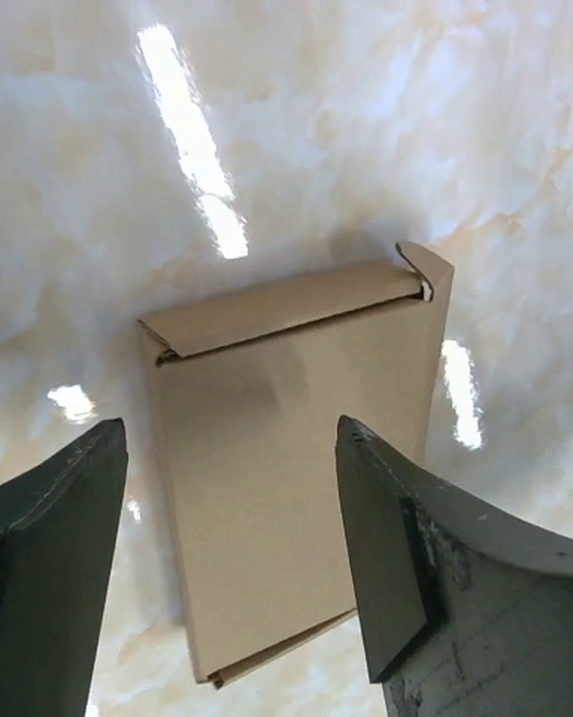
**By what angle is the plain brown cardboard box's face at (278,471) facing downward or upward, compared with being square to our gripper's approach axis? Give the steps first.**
Normal (right, down, forward): x=0.47, y=0.39, z=-0.79
Fingers: x=-0.06, y=-0.76, z=0.64
Result: Upward by 24°.

